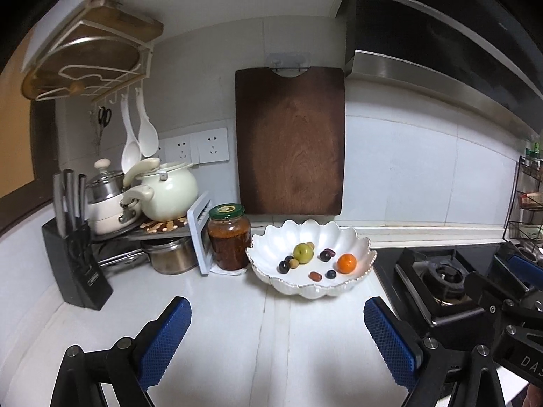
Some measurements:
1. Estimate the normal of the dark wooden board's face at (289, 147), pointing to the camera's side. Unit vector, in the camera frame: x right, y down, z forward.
[-0.10, 0.30, -0.95]
